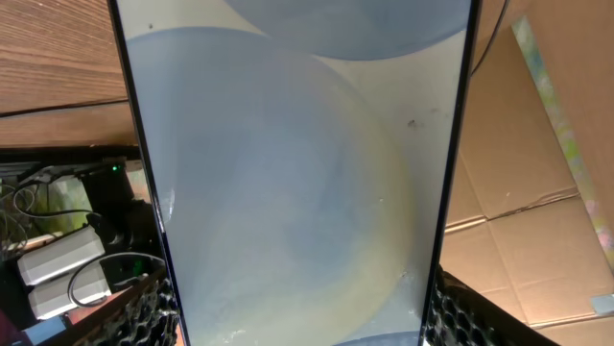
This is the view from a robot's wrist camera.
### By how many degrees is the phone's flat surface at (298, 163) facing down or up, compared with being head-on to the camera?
down by 17°

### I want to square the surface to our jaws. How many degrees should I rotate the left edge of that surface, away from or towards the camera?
turn it away from the camera by 1°

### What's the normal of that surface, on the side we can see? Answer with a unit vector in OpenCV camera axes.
(0.01, 0.32, -0.95)

